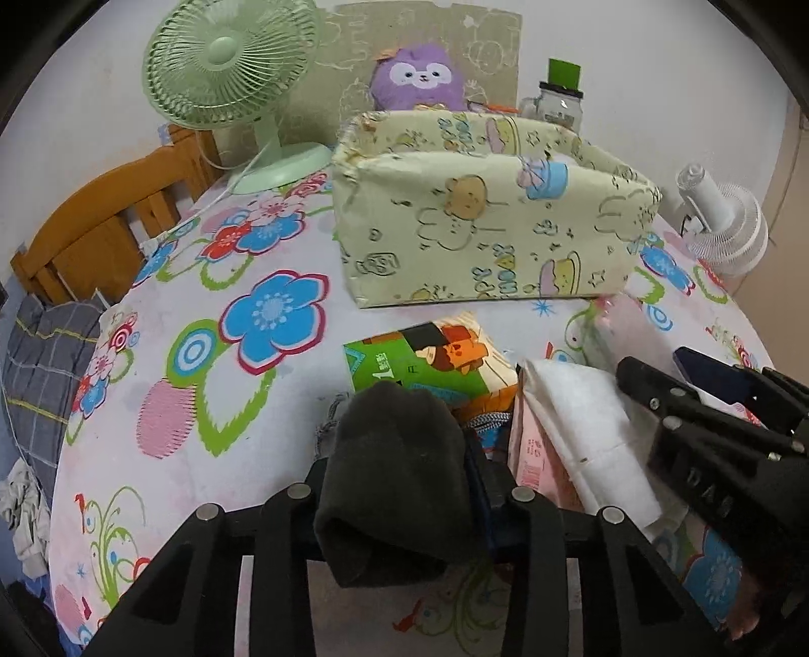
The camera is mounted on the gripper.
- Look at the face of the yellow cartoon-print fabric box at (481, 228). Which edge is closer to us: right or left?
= The left edge.
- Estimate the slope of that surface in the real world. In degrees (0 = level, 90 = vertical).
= 88°.
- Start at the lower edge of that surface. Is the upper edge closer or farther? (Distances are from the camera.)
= Closer.
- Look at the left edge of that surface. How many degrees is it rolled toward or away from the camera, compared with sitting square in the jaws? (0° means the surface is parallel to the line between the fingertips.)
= 5° toward the camera.
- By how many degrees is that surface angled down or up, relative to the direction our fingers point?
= 40° down.
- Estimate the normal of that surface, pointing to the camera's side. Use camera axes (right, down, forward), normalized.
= [0.08, 0.77, -0.63]
